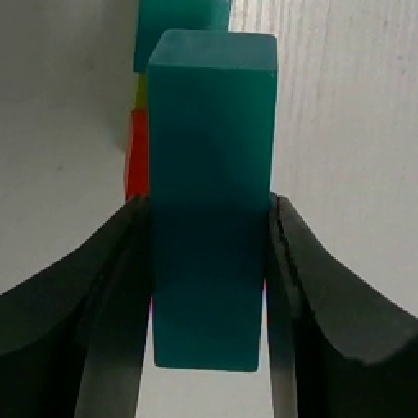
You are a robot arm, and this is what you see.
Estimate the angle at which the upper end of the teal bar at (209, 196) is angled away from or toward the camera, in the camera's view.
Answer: toward by 29 degrees
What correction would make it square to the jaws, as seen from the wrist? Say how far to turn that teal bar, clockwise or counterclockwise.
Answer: turn it counterclockwise by 3 degrees
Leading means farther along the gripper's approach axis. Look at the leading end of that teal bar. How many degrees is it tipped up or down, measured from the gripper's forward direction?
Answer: up by 61 degrees
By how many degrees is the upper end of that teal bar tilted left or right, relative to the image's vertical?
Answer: right by 3 degrees
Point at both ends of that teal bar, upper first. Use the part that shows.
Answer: (217, 31) and (200, 368)
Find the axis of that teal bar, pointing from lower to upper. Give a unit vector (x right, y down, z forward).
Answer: x=0.04, y=-0.88, z=-0.48
